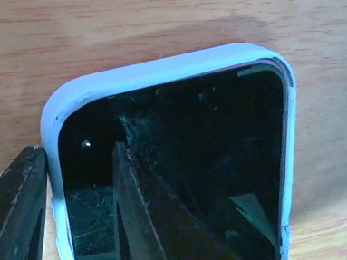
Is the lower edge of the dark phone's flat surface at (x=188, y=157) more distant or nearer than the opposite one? more distant
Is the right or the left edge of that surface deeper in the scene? right
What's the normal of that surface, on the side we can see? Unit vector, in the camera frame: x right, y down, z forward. x=0.48, y=0.45, z=-0.76
